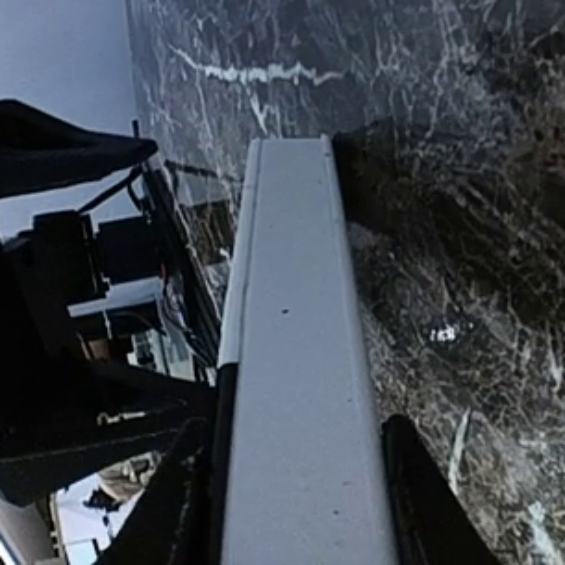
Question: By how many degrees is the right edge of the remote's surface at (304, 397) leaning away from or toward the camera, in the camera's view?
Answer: Toward by 4°

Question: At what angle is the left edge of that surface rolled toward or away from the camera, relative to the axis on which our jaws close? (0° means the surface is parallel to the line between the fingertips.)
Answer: Away by 3°

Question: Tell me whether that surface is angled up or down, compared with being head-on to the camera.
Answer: Up

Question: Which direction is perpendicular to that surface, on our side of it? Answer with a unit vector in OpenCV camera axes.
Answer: [-0.06, -0.83, -0.56]

